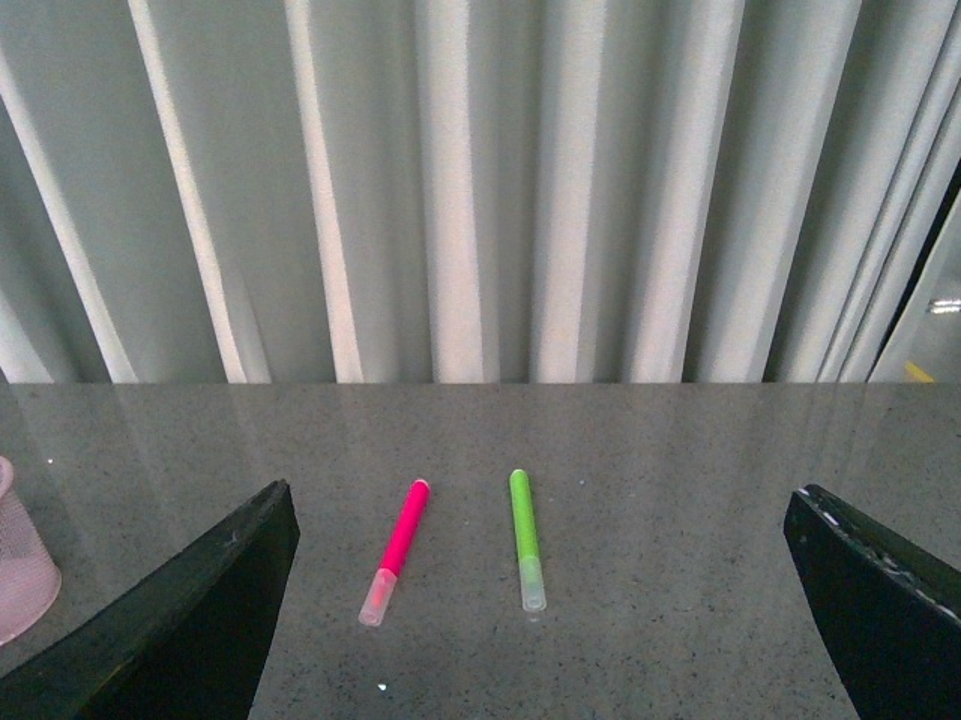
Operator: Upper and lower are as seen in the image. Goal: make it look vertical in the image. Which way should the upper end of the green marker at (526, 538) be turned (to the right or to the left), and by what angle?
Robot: Turn it right by 7°.
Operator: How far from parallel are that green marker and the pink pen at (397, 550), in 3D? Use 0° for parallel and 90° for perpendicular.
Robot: 12°.
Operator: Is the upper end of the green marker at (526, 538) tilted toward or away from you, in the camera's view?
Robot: Away.
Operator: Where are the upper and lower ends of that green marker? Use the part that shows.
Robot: (517, 470) and (535, 611)
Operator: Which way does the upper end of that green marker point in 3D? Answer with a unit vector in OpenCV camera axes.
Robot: (-0.03, -0.49, 0.87)
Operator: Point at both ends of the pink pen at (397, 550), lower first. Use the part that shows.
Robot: (367, 625) and (424, 480)
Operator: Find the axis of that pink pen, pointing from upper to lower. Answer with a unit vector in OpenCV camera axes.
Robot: (-0.18, 0.49, -0.85)
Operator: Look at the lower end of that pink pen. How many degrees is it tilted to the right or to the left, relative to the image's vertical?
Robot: Left by 21°.
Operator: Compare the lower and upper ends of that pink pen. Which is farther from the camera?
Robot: Upper.
